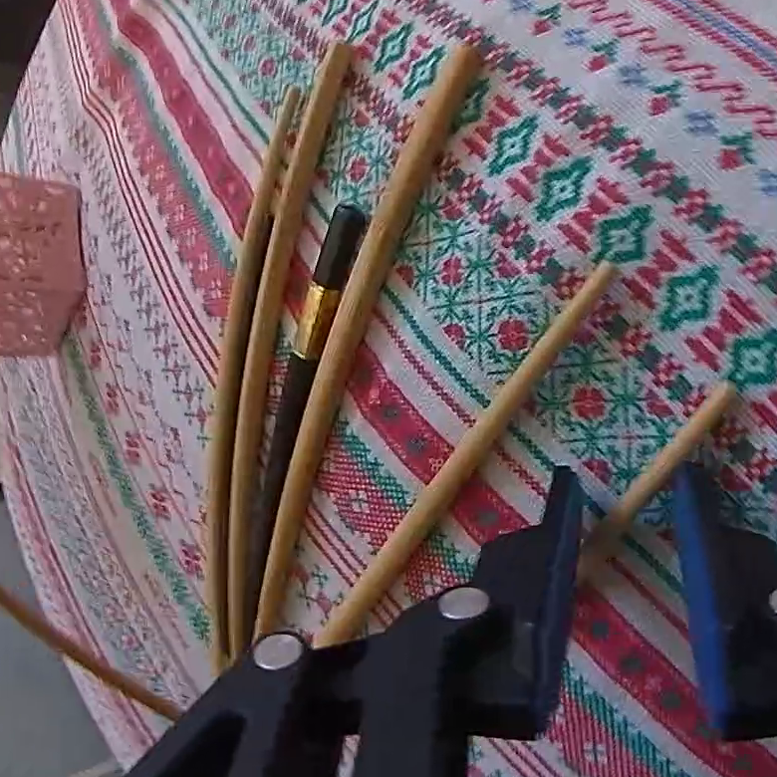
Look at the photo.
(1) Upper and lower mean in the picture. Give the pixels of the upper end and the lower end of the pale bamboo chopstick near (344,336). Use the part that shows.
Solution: (472,47) and (263,638)
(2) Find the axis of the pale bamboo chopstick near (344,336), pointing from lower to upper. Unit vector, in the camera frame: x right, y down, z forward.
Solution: (0.34, -0.86, -0.39)
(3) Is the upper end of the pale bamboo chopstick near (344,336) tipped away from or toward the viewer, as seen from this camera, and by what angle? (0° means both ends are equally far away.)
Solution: Toward by 26°
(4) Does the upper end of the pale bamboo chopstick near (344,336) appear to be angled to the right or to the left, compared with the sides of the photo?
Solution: Right
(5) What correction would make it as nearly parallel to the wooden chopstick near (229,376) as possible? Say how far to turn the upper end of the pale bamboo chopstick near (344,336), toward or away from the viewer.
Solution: Turn it away from the viewer by 9°
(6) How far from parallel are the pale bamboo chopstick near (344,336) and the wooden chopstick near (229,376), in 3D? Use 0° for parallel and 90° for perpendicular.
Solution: 12°
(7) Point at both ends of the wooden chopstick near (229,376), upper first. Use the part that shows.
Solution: (297,88) and (221,672)
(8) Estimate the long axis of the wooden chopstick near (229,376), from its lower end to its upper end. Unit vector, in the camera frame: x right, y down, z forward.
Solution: (0.20, -0.95, -0.25)
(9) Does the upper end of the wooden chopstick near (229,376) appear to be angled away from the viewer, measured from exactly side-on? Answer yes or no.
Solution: No
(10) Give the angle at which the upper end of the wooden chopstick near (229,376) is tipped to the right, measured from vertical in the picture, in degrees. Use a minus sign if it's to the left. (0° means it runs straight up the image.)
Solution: 7
